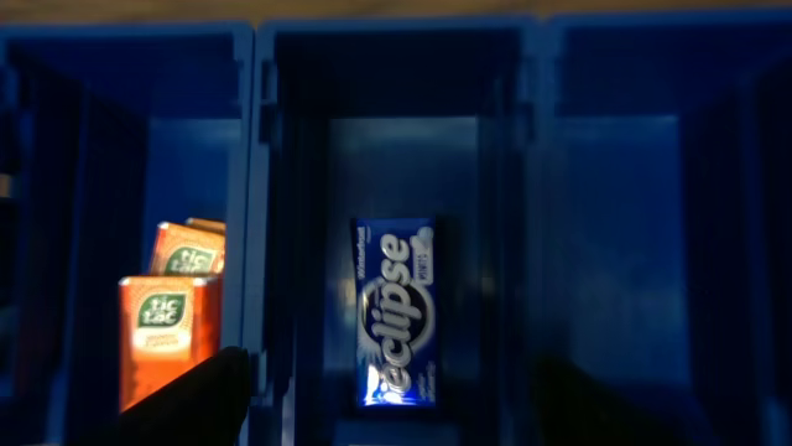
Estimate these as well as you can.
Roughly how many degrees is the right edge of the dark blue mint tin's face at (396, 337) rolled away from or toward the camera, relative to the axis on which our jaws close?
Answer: toward by 4 degrees
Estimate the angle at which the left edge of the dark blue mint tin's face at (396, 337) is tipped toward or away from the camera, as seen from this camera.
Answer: away by 4 degrees
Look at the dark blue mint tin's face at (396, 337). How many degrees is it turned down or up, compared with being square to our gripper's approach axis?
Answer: up by 35 degrees
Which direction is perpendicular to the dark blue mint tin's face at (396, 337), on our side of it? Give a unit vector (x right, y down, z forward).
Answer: [-0.06, -0.12, -0.99]
